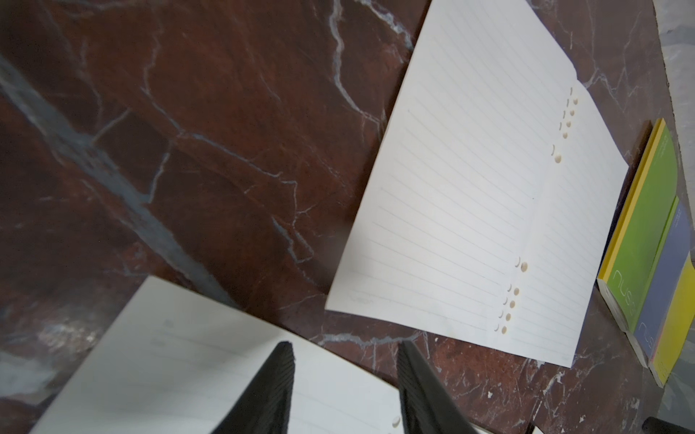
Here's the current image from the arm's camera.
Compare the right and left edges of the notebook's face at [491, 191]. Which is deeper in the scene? Right
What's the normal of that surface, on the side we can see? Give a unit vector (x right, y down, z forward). (0.45, 0.11, -0.88)
